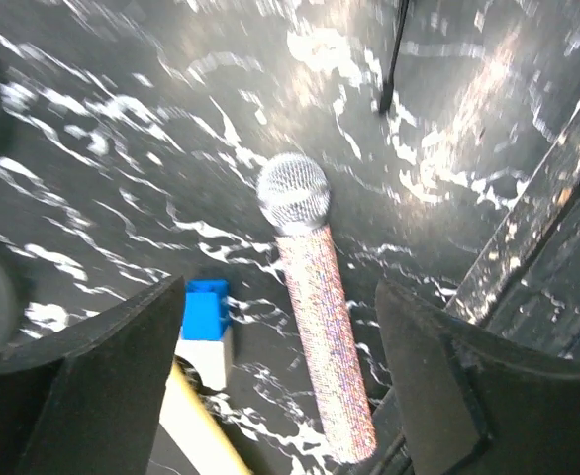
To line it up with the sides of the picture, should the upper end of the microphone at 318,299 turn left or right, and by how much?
turn it right by 13°
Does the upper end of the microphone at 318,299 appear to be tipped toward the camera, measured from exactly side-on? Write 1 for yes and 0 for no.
1
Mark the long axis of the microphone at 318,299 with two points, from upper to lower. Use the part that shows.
286,153 and 355,462
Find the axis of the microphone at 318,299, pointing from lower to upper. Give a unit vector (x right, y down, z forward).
(-0.22, -0.95, -0.24)
